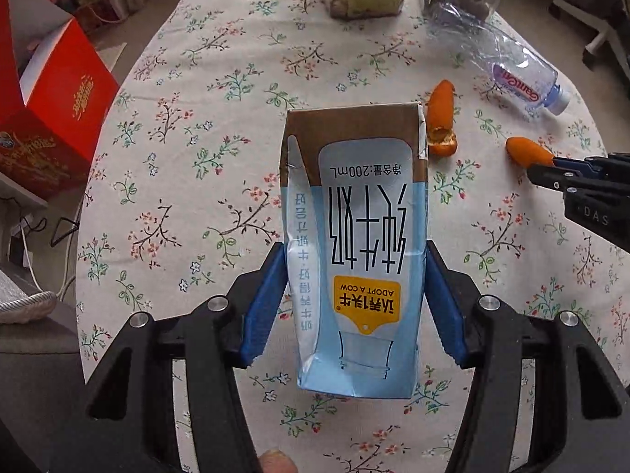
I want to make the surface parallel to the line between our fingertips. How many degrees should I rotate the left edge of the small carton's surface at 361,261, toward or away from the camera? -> turn it 14 degrees toward the camera
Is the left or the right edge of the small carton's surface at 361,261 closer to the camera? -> the right edge
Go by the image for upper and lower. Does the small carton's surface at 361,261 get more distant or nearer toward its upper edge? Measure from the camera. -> nearer
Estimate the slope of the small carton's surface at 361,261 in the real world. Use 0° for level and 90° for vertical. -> 27 degrees
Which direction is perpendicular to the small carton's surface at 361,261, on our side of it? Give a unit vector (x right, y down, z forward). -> (-0.35, 0.15, -0.92)
